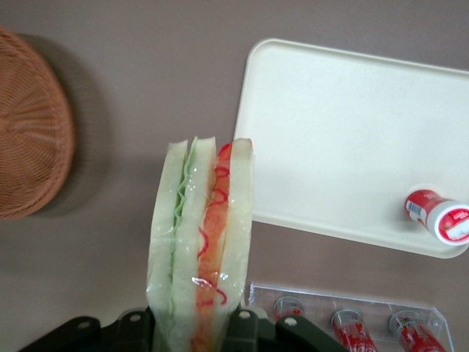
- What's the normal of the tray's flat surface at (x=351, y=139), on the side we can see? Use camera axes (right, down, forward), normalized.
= x=-0.11, y=0.21, z=-0.97
